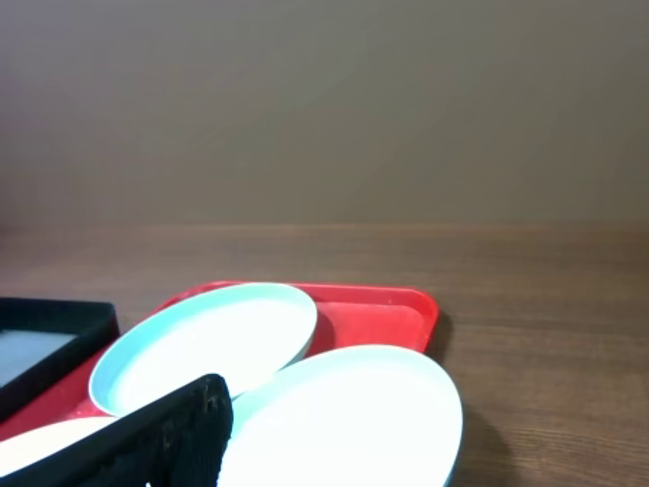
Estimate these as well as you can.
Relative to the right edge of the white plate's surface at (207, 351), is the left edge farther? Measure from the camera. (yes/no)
yes
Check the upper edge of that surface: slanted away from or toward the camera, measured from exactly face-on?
away
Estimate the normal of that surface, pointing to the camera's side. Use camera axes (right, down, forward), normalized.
(-0.19, -0.89, -0.41)
